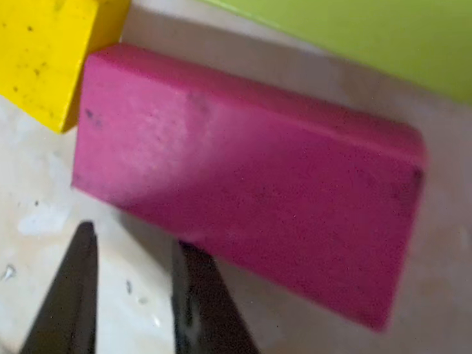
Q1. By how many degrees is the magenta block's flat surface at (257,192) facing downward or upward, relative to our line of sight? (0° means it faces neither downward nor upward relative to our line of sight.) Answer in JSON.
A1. {"direction": "down", "degrees": 27}

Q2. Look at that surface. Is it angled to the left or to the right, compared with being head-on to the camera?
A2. left

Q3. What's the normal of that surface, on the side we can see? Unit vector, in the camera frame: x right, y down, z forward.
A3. [-0.26, 0.42, -0.87]

